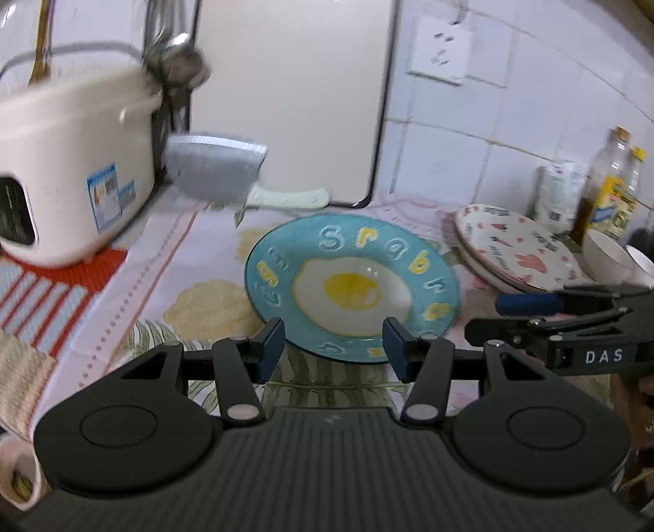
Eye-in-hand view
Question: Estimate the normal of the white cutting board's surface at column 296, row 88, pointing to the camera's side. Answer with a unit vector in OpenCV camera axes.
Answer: (-0.02, 0.51, -0.86)

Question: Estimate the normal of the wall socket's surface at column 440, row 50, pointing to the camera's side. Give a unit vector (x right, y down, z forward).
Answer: (-0.02, 0.62, -0.78)

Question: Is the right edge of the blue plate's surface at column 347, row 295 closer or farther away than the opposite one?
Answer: farther away

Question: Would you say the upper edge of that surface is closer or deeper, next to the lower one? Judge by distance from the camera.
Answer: deeper

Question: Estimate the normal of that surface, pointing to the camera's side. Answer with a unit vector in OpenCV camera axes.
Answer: (0.11, -0.77, -0.63)

